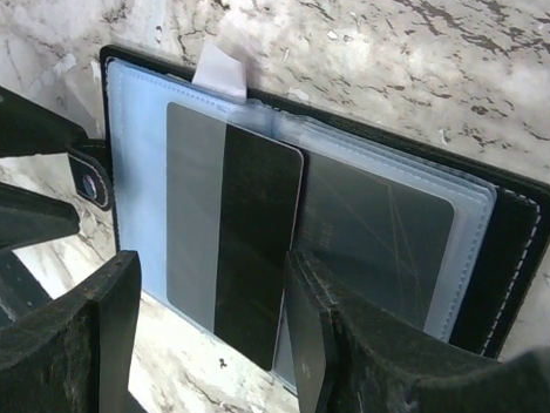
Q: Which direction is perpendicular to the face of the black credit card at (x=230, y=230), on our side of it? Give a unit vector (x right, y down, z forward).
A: x=-0.60, y=0.33, z=-0.73
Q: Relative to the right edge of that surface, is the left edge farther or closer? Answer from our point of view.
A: farther
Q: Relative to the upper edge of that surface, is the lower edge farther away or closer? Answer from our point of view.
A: farther away
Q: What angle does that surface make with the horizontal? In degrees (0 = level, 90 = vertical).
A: 2°
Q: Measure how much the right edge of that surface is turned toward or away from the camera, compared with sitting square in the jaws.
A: toward by 41°
